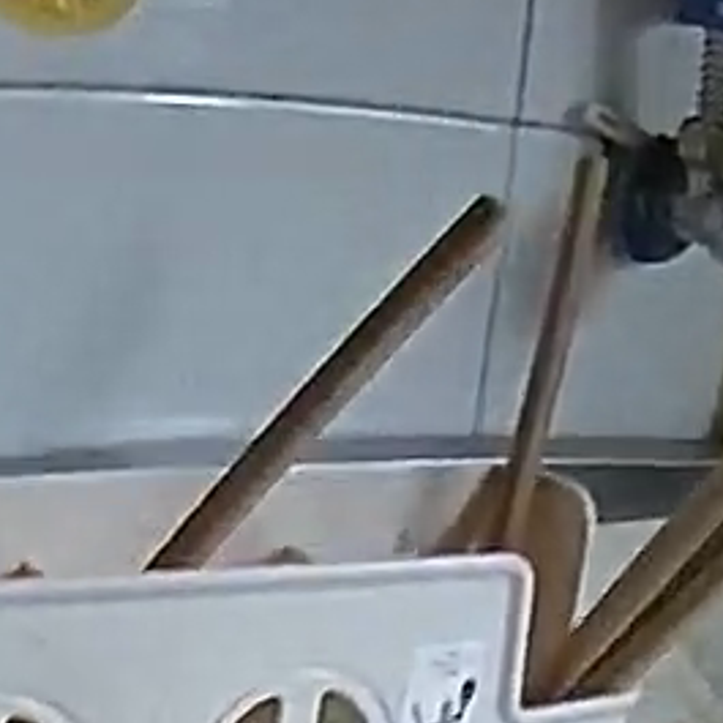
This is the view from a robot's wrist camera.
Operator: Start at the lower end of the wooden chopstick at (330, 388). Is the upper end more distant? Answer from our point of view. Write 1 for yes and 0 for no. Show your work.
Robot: Ends: upper (502, 204); lower (162, 577)
Axis, lower to upper (right, down, forward): [0.66, -0.74, -0.13]
Result: 0
